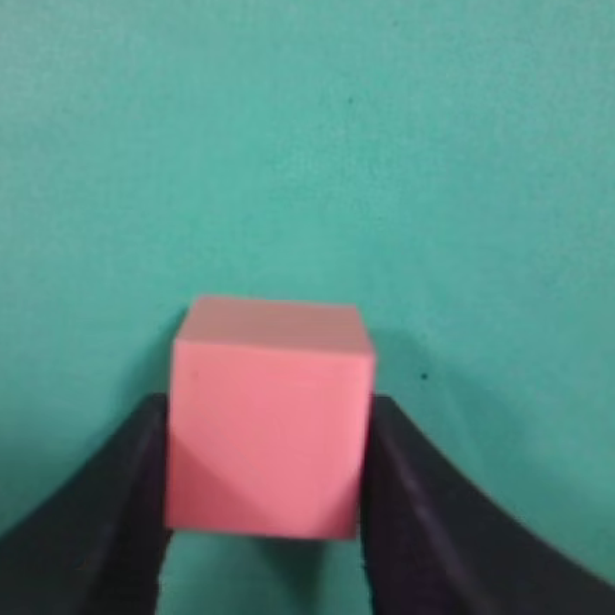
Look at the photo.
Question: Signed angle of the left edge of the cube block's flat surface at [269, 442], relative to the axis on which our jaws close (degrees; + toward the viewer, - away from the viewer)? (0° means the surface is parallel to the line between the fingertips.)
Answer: -1

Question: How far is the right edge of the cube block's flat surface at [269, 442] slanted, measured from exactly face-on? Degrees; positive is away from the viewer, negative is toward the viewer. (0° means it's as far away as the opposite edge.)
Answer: 1

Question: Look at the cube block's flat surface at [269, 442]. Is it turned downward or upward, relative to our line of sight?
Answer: down

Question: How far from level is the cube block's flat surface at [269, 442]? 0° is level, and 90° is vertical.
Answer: 2°

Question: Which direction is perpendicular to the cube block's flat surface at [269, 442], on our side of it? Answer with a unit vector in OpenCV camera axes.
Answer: (0.06, 0.15, -0.99)

